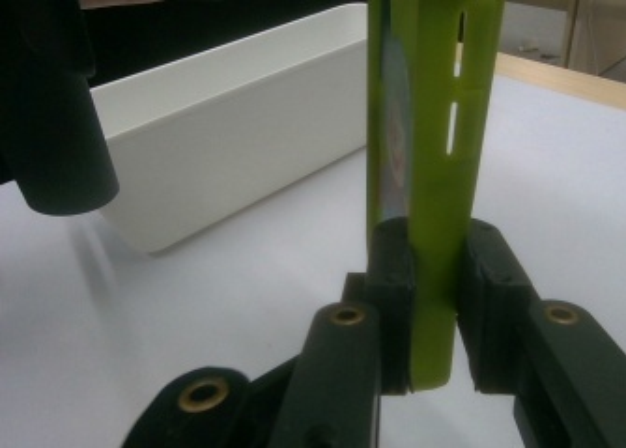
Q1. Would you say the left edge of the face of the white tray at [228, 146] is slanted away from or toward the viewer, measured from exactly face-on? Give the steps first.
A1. Normal (right, down, forward): (0.48, 0.51, -0.71)
Result: toward the viewer

